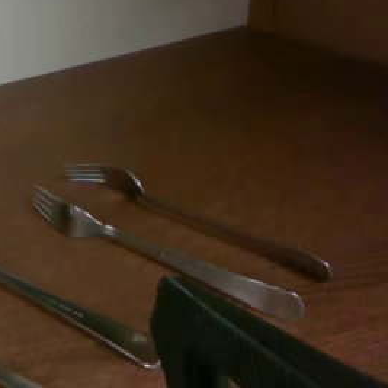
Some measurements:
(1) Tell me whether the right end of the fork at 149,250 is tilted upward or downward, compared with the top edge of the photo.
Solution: Down.
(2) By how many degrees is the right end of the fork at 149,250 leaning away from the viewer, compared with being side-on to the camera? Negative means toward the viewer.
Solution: -18
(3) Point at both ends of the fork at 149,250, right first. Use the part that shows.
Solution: 304,311 and 30,203
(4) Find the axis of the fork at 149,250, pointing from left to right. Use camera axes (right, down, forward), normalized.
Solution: (0.93, 0.28, -0.25)
